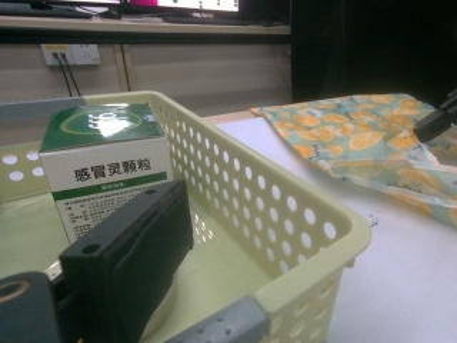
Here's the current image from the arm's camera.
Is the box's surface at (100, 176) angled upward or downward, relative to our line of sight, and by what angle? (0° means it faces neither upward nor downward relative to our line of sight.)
25° downward.
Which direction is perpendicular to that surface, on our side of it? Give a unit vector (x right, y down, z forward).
[0.36, 0.40, -0.84]
